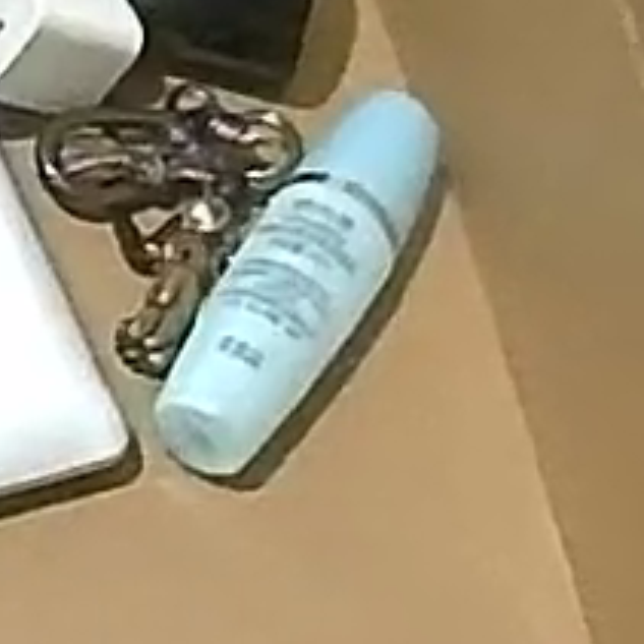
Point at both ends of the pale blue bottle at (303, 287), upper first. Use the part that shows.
(422, 103) and (180, 468)

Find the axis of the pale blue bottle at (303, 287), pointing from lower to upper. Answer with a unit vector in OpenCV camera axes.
(0.46, -0.70, 0.54)

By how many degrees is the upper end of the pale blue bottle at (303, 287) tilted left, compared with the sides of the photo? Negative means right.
-34

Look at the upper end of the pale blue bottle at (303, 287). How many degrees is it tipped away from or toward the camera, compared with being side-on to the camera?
34° away

